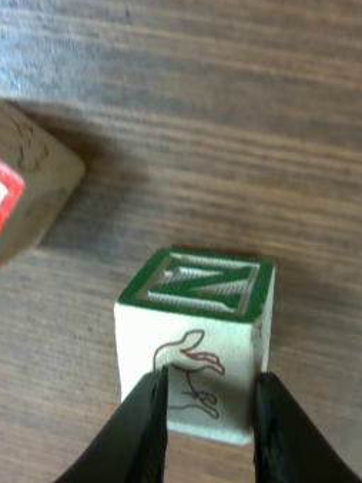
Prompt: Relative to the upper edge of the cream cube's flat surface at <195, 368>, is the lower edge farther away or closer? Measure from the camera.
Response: Farther away.

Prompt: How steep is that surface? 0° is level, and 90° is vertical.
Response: 5 degrees.

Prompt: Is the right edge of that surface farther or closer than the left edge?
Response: Closer.

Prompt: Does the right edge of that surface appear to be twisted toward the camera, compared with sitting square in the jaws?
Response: Yes.

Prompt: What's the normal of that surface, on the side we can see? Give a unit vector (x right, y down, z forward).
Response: (-0.29, 0.29, -0.91)

